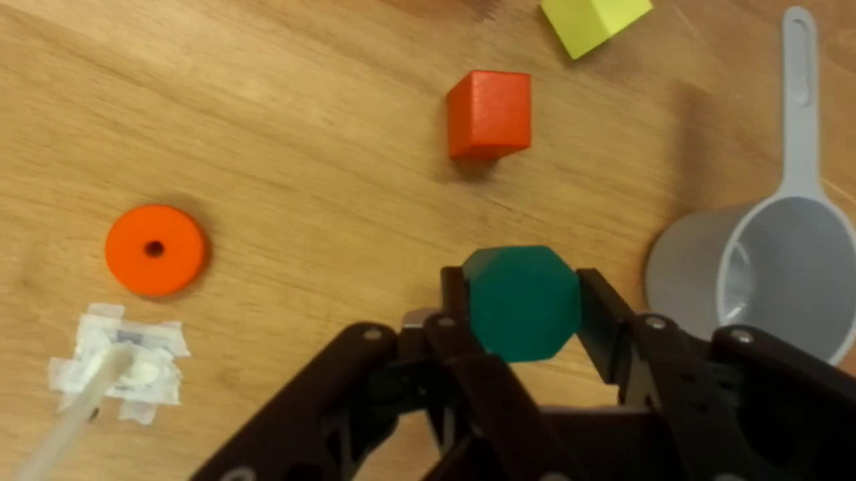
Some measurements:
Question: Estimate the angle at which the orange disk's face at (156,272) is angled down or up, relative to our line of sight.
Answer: down by 4 degrees

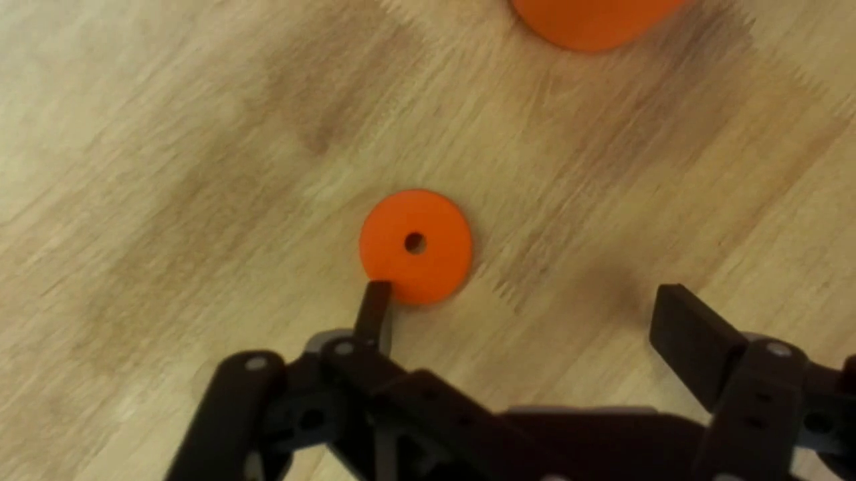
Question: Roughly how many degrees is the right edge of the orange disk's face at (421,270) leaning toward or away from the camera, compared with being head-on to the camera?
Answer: 0 degrees

